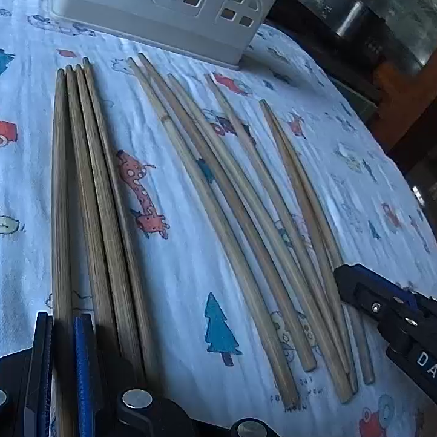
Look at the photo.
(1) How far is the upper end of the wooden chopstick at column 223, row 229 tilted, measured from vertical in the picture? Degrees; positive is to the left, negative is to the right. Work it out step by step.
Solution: Ends: upper column 128, row 60; lower column 292, row 409
Result: 25
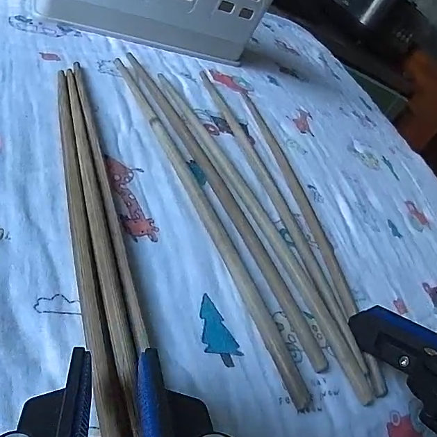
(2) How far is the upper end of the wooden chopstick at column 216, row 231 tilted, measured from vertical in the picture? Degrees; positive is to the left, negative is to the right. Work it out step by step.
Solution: Ends: upper column 115, row 60; lower column 304, row 408
Result: 28
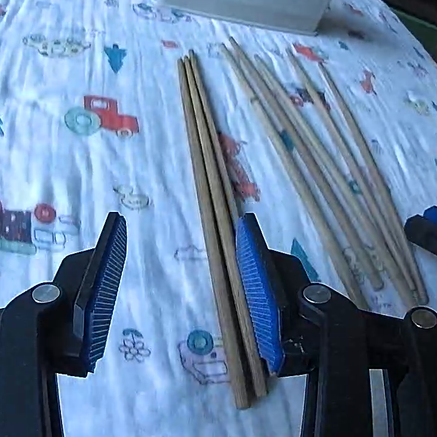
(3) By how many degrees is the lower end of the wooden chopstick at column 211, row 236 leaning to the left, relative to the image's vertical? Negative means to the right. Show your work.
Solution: Ends: lower column 242, row 409; upper column 178, row 60
Result: -10
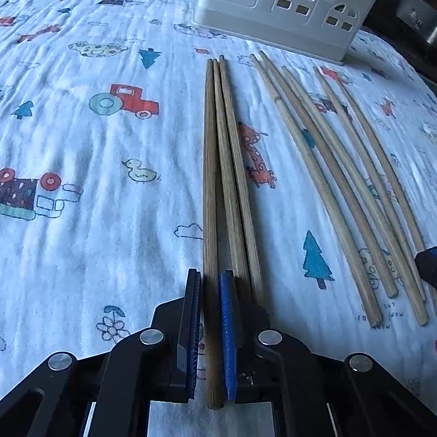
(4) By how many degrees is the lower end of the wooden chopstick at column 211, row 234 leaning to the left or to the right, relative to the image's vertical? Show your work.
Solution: Ends: lower column 212, row 408; upper column 209, row 59
Result: 1 degree right
